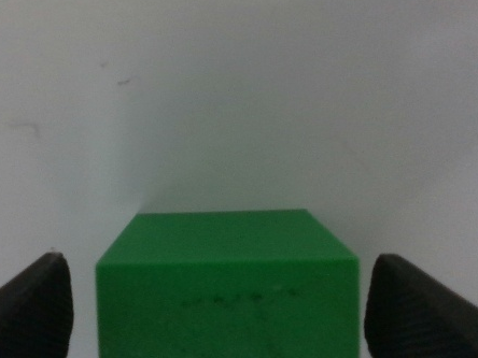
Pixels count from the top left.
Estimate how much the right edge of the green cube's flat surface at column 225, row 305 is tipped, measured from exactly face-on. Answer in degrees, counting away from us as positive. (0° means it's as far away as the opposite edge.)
4
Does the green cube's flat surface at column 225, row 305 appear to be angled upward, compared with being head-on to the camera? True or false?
false
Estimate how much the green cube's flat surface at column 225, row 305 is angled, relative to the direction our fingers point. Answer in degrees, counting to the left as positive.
0
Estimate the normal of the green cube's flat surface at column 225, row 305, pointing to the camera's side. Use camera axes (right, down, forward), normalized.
[0.10, 0.11, -0.99]
